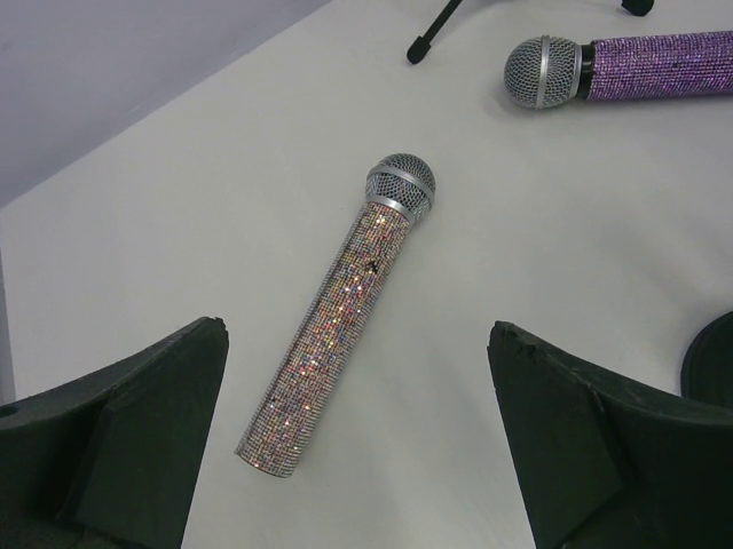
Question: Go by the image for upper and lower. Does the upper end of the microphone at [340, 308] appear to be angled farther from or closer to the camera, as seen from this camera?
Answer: Farther

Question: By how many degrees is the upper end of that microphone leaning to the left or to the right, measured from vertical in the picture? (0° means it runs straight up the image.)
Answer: Right by 27°

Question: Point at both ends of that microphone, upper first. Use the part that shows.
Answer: [417, 157] and [259, 469]

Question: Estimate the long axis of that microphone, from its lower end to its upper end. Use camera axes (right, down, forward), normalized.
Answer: (0.43, -0.87, 0.23)

